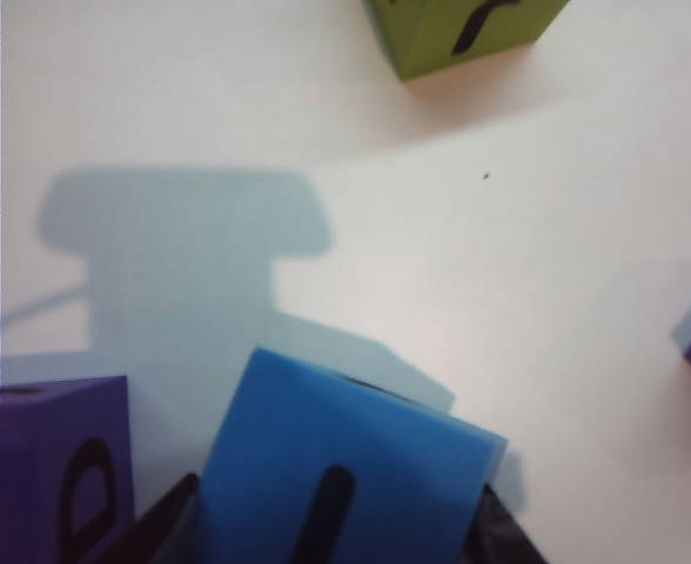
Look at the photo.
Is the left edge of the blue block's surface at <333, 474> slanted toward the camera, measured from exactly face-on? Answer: no
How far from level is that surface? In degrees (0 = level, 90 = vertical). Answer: 20 degrees
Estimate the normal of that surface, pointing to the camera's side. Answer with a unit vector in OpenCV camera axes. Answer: (-0.27, -0.23, -0.94)
